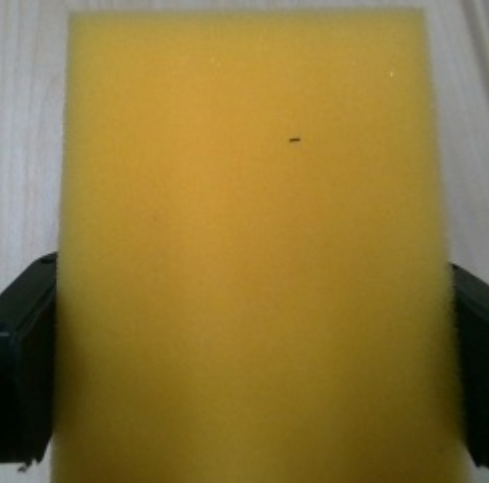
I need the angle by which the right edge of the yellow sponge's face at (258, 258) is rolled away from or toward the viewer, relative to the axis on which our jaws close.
1° toward the viewer
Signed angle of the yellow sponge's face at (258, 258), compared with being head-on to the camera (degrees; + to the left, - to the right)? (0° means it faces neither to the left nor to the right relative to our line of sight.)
-7
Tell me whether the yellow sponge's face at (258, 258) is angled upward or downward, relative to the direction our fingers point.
upward
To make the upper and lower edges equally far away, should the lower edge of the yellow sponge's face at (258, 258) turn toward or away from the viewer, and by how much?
turn it 3° away from the viewer
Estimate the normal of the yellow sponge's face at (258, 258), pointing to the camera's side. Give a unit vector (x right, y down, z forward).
(0.10, -0.10, -0.99)
